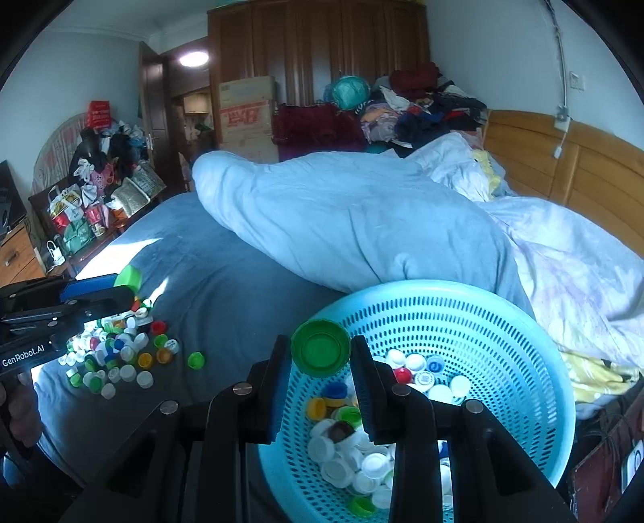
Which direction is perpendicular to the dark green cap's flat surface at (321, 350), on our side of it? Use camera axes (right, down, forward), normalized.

[-0.05, -0.34, -0.94]

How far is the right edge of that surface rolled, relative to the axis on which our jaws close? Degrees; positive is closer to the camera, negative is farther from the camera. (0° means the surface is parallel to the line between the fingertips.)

4

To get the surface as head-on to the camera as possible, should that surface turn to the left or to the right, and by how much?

turn it 3 deg to the right

